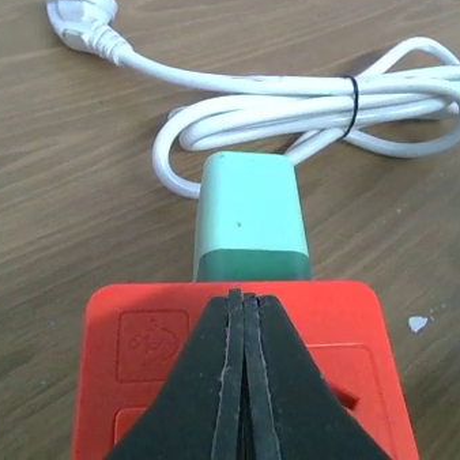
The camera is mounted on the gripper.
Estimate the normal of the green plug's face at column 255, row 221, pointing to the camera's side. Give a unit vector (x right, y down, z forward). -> x=0.17, y=-0.56, z=-0.81
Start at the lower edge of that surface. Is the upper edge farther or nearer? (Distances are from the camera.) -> Farther
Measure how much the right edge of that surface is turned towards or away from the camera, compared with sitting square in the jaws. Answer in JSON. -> {"direction": "away", "degrees": 12}
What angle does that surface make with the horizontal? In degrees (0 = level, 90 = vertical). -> 4 degrees
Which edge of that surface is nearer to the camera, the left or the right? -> Left
